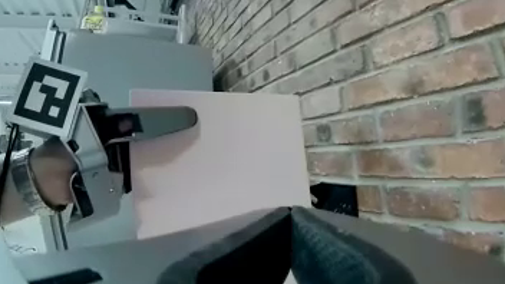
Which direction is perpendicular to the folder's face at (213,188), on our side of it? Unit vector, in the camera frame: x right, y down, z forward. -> [0.31, -0.11, -0.95]
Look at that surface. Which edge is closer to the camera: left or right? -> left
